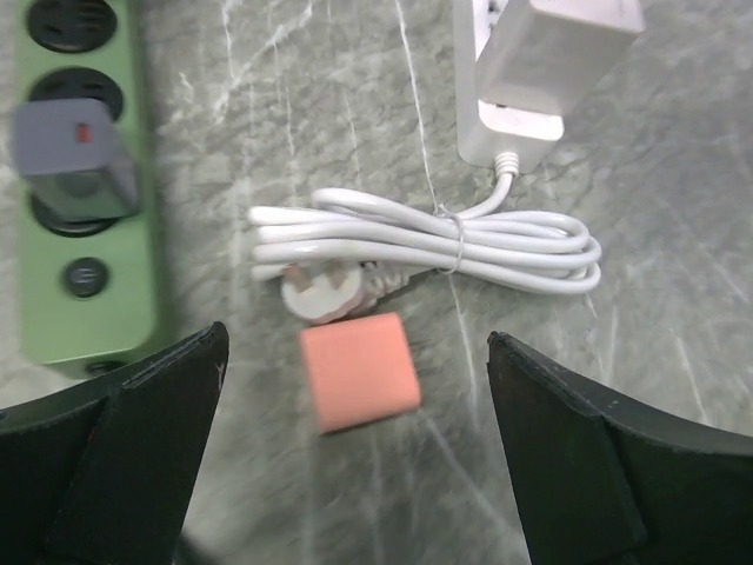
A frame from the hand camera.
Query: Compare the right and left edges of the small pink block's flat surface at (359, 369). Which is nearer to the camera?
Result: The left edge
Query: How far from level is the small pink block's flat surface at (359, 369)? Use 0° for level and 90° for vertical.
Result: 3 degrees
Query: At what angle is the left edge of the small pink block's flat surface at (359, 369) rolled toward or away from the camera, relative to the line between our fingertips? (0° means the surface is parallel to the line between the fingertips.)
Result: 13 degrees toward the camera
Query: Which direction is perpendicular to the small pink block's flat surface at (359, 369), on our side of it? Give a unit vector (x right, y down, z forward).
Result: (0.23, -0.29, -0.93)
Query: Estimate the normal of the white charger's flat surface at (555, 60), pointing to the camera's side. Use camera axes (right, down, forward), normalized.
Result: (-0.02, 0.93, -0.36)
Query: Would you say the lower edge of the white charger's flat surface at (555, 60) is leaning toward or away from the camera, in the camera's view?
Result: Away from the camera
